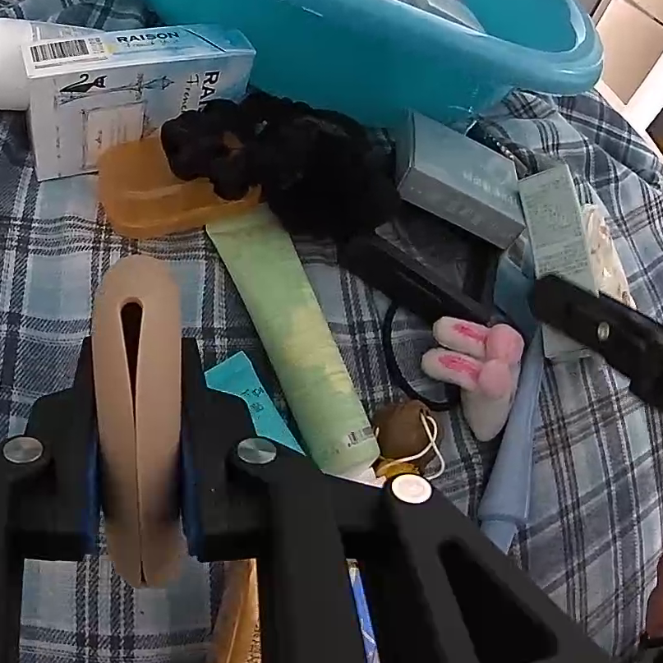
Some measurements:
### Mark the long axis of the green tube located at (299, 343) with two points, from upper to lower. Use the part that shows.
(237, 210) and (355, 478)

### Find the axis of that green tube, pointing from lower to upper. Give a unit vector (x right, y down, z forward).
(-0.43, -0.86, 0.29)

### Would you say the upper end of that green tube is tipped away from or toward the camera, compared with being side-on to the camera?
away

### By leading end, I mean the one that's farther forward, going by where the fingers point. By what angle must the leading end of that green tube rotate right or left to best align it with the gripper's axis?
turn it right by 18°

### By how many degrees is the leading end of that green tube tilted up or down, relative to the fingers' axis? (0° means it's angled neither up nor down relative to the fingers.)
up by 36°

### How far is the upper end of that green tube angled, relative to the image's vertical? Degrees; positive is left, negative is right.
24

